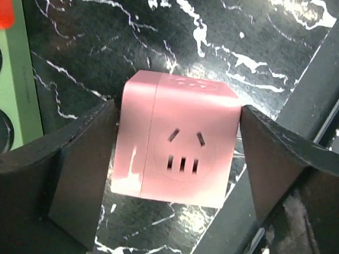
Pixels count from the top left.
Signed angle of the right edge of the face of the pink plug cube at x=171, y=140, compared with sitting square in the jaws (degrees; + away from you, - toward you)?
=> 2
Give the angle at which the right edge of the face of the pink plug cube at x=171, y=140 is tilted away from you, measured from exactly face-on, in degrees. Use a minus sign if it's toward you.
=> 0
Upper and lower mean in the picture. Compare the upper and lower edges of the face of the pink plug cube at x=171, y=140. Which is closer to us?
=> upper
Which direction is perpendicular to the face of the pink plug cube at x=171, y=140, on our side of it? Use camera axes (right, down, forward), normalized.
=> [-0.01, 0.21, -0.98]
